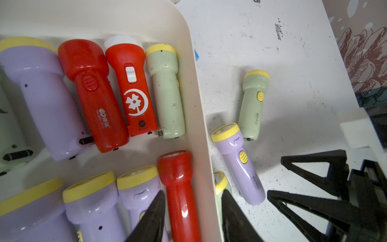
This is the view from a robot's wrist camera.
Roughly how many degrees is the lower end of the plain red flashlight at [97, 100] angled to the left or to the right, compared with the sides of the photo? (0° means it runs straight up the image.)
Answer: to the right by 19 degrees
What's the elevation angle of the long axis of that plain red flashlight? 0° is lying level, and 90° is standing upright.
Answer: 3 degrees
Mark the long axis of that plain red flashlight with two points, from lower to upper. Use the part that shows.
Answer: [115, 150] and [76, 39]
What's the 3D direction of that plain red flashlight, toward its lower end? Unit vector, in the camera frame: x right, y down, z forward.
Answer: x=0.35, y=0.94, z=0.02
